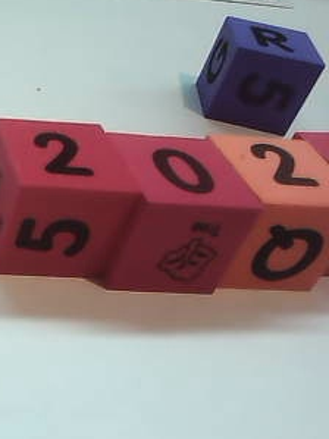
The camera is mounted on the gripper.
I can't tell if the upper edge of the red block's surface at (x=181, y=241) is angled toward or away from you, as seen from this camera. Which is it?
Toward
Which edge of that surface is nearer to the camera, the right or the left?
Left
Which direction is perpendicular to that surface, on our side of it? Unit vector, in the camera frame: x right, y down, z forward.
(0.35, 0.65, -0.68)
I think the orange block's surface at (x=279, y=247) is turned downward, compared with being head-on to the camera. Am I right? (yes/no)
Yes
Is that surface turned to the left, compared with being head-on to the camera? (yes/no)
No
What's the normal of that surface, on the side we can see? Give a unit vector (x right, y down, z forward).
(0.35, 0.66, -0.66)
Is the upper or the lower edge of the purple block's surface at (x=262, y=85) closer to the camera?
Upper
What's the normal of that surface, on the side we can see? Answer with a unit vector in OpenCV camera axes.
(0.06, 0.60, -0.80)
